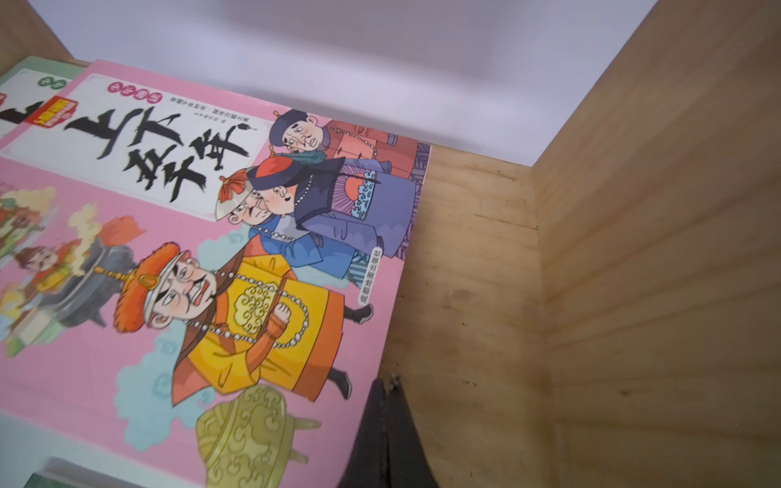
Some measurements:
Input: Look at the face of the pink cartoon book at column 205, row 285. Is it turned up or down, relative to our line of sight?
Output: Up
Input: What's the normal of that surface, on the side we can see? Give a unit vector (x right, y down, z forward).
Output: [0.10, -0.44, -0.89]
